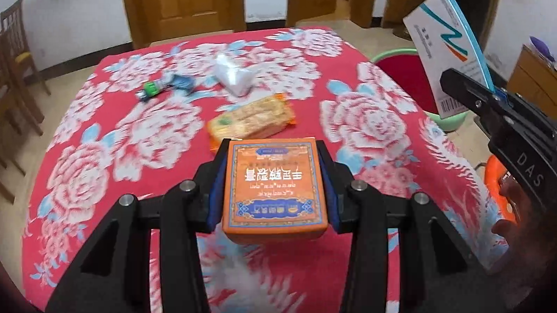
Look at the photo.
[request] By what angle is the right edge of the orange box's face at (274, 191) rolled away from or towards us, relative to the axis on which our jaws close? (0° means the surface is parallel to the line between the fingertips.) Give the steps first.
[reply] Normal (right, down, forward): [0.03, -0.46, -0.89]
Line between the fingertips: [1.00, 0.00, 0.03]
Result: 0°.
